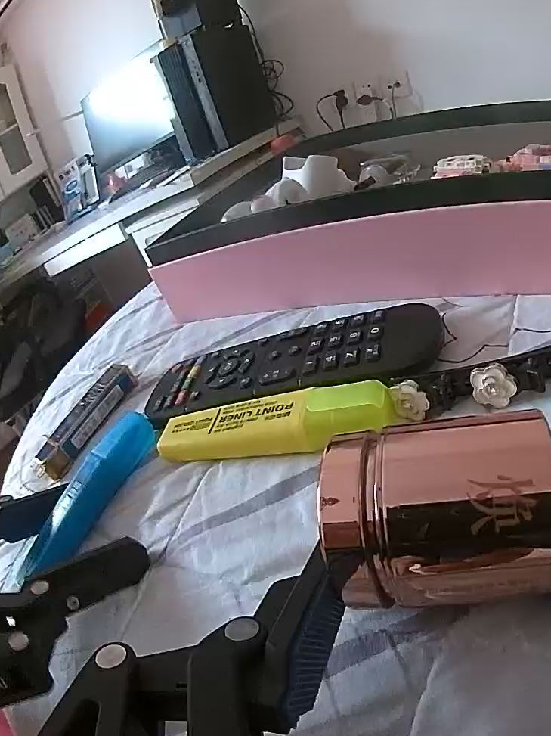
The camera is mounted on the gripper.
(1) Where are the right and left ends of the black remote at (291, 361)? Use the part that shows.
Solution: (444, 332) and (141, 397)
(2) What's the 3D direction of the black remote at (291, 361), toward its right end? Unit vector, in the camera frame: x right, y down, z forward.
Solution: x=0.86, y=-0.17, z=-0.47
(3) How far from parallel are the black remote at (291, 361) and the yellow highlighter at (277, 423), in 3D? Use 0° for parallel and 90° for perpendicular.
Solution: 1°.
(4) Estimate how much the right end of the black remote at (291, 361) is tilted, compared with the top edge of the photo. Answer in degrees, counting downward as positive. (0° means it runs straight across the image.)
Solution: -12
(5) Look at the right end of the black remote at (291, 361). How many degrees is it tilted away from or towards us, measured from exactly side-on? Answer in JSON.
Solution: {"direction": "towards", "degrees": 29}
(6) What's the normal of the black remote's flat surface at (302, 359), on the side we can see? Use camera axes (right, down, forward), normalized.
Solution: x=-0.43, y=-0.73, z=-0.53
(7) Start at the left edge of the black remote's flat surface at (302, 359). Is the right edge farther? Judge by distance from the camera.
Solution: No.
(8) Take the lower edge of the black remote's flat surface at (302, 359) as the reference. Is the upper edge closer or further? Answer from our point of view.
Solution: Further.
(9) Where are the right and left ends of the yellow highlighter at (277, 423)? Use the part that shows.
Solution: (399, 402) and (156, 446)
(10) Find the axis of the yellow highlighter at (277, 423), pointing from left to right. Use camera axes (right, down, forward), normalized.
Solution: x=0.87, y=-0.19, z=-0.46
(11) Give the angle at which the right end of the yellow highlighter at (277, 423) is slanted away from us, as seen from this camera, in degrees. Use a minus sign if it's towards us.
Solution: -31
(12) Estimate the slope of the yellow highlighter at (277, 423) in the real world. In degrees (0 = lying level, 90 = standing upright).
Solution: 1°.
